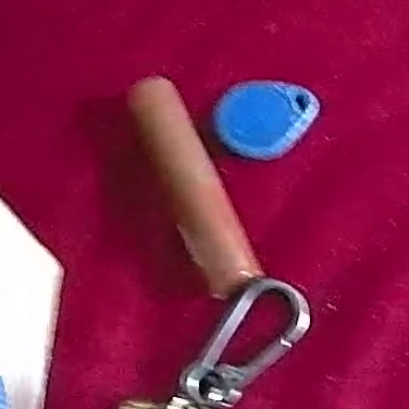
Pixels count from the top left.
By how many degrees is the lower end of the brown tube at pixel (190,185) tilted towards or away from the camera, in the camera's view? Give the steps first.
Ends: lower (239,291); upper (144,79)
Axis, upper to lower (right, down, forward): (0.39, 0.85, -0.36)
Result: 24 degrees towards.
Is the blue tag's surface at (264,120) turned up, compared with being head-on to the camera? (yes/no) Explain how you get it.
Normal (right, down, forward): (-0.13, -0.30, -0.94)
Result: Yes.
